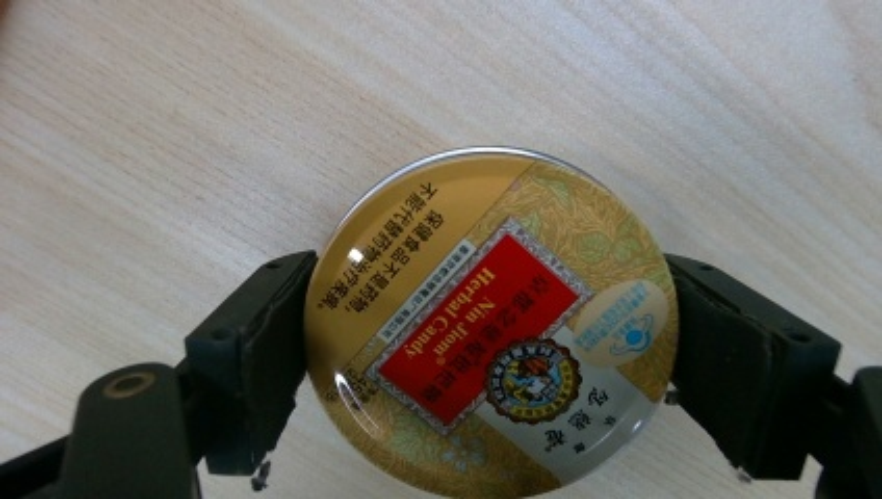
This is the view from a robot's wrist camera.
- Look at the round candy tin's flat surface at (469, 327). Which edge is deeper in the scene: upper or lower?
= the lower edge
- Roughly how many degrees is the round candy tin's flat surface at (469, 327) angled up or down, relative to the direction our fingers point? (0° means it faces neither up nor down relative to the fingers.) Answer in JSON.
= {"direction": "up", "degrees": 6}
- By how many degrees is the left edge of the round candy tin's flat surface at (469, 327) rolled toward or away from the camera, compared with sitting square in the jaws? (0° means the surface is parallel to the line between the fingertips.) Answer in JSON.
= {"direction": "away", "degrees": 2}
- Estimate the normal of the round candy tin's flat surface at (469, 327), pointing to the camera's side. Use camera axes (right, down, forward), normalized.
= (-0.03, 0.20, -0.98)
